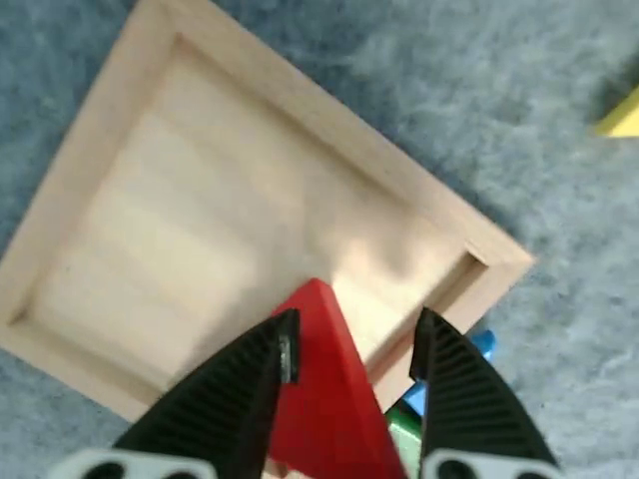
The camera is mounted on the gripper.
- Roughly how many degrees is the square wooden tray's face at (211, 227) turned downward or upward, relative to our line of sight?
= 19 deg down
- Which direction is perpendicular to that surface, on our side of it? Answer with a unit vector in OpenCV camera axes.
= x=-0.03, y=0.34, z=-0.94
